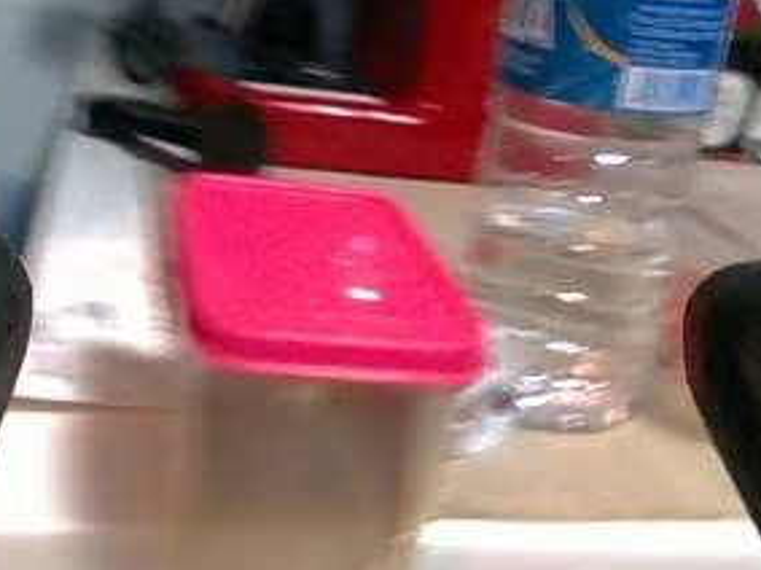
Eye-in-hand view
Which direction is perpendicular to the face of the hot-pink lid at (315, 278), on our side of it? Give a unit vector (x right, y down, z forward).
x=0.19, y=-0.89, z=-0.43
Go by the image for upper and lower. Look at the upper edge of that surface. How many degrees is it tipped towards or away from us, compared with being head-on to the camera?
away by 64°
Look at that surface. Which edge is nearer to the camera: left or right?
left
